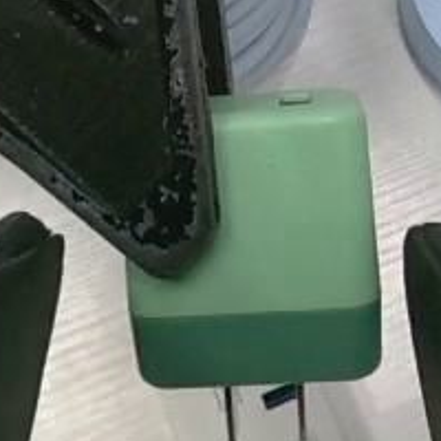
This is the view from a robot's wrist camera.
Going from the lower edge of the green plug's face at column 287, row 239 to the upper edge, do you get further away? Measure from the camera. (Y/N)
N

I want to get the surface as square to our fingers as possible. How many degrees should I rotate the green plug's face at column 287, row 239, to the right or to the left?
turn it to the right by 5°

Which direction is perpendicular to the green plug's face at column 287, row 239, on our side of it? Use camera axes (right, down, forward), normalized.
(-0.08, 0.21, -0.97)

